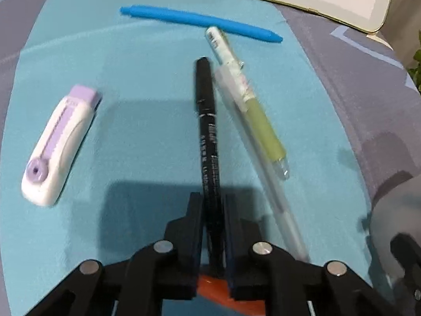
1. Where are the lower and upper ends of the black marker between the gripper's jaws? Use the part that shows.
(217, 273) and (202, 57)
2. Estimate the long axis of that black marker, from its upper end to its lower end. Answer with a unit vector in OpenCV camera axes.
[0.07, 0.93, -0.35]
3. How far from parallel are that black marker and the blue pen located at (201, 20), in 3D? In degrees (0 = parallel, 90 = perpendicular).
77 degrees
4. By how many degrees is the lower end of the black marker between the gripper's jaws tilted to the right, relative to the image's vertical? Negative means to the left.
4
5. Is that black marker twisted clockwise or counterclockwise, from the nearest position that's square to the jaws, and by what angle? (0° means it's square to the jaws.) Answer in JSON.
{"direction": "CCW", "degrees": 6}
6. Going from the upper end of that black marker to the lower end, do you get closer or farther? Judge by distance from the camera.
closer
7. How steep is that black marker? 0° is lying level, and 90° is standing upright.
0 degrees
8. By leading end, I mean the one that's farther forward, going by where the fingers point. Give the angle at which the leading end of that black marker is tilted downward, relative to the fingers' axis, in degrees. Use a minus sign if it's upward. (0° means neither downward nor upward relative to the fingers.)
-50
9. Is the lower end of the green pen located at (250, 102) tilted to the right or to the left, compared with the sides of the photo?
right
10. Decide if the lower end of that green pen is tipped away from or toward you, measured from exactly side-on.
toward
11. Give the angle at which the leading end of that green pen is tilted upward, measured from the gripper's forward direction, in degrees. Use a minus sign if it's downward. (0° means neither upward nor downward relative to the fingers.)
52
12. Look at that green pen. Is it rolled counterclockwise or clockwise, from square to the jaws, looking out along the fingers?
CCW
